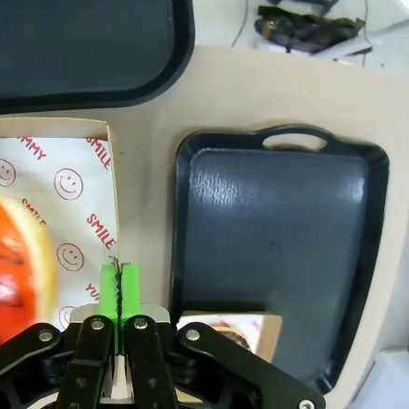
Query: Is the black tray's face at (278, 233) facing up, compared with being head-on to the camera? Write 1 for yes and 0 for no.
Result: 0
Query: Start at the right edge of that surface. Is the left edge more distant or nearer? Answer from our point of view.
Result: Nearer.
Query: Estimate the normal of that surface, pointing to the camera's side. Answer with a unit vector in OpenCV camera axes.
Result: [0.19, 0.20, -0.96]
